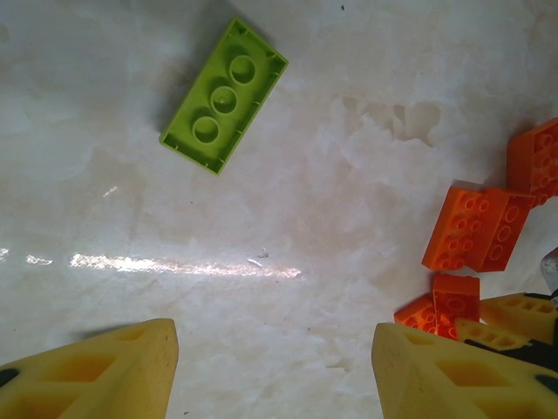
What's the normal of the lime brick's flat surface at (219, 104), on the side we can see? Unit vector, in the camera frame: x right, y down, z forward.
x=0.33, y=0.31, z=-0.89
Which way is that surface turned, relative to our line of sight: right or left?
right
